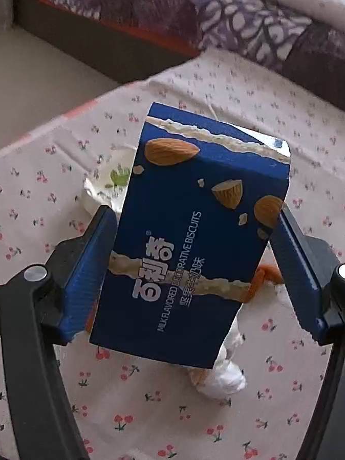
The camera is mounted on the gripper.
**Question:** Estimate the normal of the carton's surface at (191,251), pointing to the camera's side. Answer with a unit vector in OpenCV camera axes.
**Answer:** x=-0.04, y=0.34, z=-0.94

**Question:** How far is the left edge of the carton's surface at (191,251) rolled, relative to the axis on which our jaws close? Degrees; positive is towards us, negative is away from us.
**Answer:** 1

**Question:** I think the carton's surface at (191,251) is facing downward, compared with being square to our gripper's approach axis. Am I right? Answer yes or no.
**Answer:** No.

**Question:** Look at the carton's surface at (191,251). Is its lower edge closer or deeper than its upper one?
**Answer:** Deeper.

